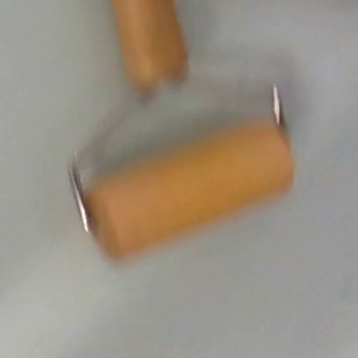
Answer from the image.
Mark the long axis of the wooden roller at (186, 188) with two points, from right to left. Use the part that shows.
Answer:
(289, 144) and (92, 229)
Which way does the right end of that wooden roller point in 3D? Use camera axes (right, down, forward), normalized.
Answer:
[0.83, -0.34, 0.43]
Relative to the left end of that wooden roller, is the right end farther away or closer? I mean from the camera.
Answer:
farther away
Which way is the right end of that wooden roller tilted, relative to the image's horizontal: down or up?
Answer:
up
